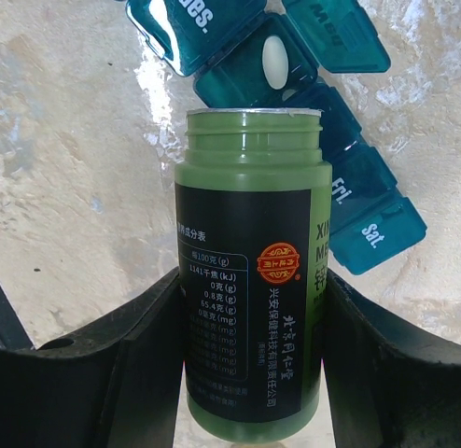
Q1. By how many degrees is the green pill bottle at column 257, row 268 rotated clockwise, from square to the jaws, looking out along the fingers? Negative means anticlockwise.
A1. 1

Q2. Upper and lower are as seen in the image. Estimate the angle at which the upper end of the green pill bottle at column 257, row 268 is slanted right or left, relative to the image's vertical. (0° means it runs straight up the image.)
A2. 1 degree right

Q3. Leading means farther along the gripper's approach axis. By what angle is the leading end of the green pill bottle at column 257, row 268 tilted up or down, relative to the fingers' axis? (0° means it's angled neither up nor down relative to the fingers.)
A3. 51 degrees up

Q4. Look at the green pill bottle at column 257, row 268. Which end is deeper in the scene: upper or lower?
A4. The lower end

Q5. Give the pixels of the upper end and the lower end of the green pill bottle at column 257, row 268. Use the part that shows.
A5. column 260, row 108 and column 253, row 443

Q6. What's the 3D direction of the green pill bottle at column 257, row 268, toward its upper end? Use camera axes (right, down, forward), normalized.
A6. x=0.01, y=-0.98, z=-0.18

